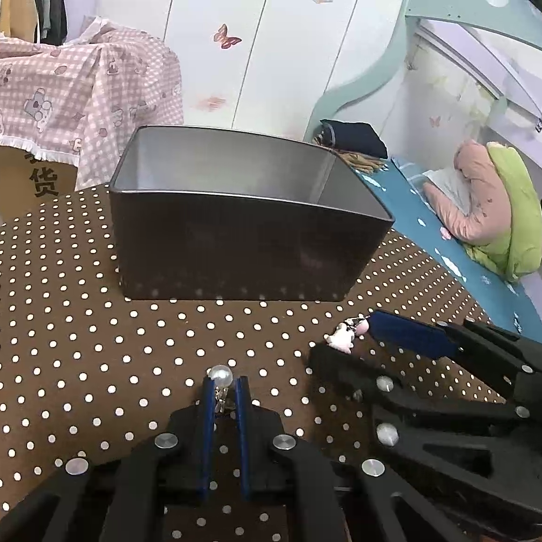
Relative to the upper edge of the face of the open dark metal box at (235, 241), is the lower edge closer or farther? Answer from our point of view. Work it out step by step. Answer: Normal (right, down, forward): [0.21, 0.72, -0.66]
Result: Farther.
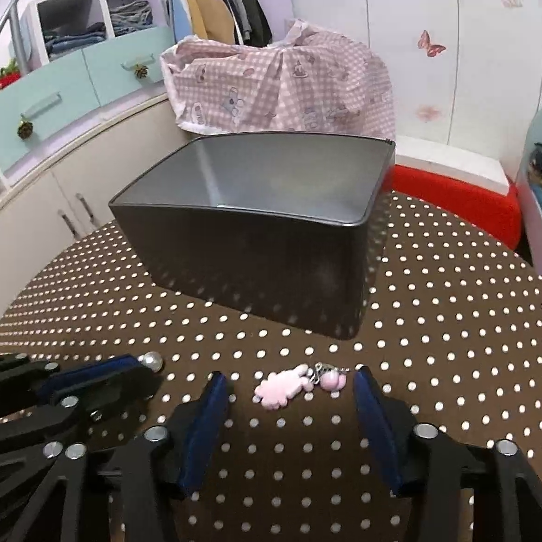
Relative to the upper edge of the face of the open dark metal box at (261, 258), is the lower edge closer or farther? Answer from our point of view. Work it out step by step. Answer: Normal (right, down, forward): [-0.43, 0.68, -0.60]
Result: Farther.
